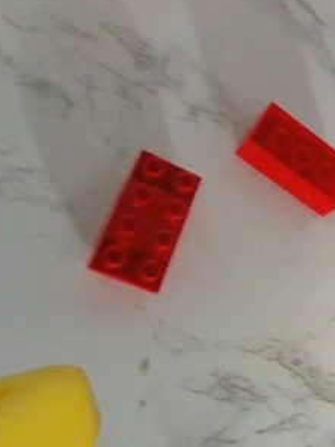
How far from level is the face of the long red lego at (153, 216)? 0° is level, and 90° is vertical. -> 2°
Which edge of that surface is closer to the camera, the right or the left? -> the left edge
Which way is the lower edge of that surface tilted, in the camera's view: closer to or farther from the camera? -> closer to the camera
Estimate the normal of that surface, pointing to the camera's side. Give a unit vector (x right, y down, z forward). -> x=0.28, y=-0.29, z=-0.92
